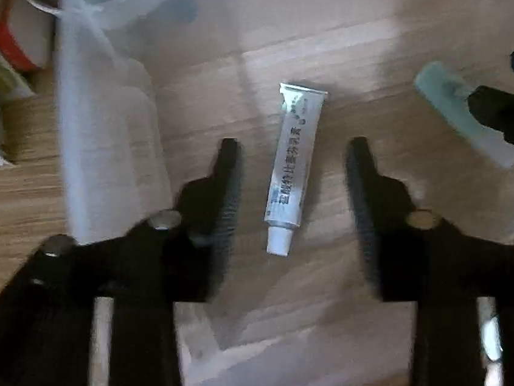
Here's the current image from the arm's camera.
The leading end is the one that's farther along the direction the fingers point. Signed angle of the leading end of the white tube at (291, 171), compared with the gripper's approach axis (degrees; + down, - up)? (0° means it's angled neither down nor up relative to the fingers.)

-40

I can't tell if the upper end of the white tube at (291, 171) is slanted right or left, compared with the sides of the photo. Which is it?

right

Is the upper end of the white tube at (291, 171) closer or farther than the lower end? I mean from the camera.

farther

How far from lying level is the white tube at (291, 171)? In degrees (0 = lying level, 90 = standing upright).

3 degrees

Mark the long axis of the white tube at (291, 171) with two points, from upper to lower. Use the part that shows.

(306, 86) and (275, 254)

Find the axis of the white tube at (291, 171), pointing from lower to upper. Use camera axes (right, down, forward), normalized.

[0.21, -0.95, 0.22]

